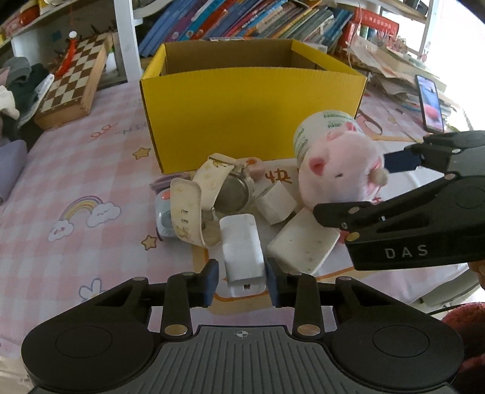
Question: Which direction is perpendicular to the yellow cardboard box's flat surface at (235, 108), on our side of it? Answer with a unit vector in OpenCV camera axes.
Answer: (0.22, 0.75, -0.63)

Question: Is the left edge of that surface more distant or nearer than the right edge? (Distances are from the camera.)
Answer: Nearer.

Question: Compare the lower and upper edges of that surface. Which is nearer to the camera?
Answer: Upper.

